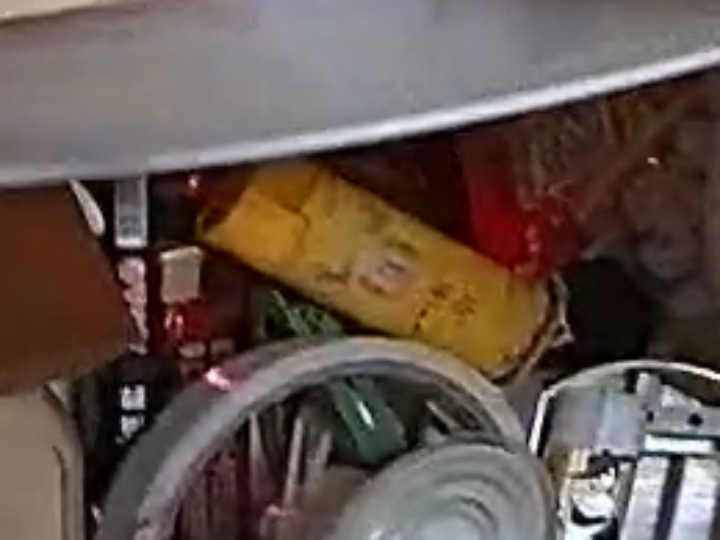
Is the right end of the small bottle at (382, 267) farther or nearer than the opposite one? Farther.
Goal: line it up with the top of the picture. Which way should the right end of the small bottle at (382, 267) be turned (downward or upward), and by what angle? Turn it up by 27°.
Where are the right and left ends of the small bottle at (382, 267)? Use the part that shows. (538, 342) and (230, 184)
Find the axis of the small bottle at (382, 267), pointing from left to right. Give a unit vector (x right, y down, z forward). (0.71, 0.43, 0.56)
